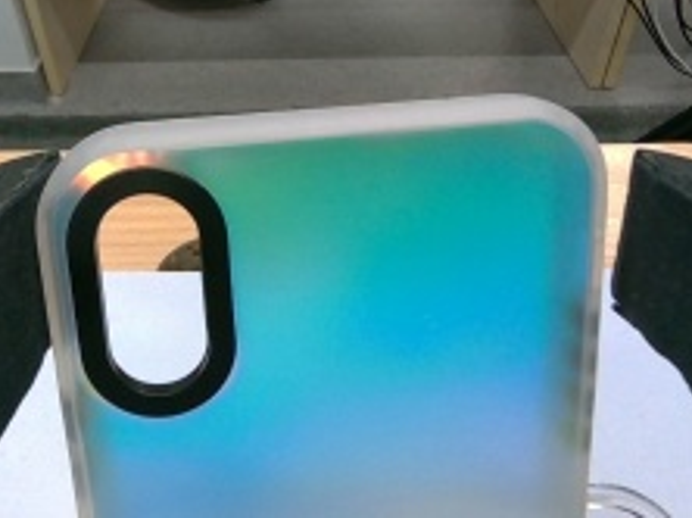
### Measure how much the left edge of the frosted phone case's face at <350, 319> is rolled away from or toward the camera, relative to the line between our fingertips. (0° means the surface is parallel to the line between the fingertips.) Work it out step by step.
Normal (right, down, forward): (0.13, 0.38, -0.91)
Line between the fingertips: (1.00, 0.00, 0.10)
Result: Toward the camera by 2 degrees

